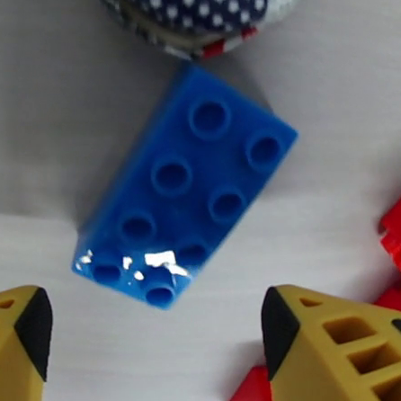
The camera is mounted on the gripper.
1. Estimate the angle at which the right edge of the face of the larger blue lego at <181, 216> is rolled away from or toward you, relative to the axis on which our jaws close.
away by 1 deg
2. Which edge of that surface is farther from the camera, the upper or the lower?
lower
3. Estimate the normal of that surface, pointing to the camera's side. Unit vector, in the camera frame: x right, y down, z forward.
[0.17, 0.43, -0.88]
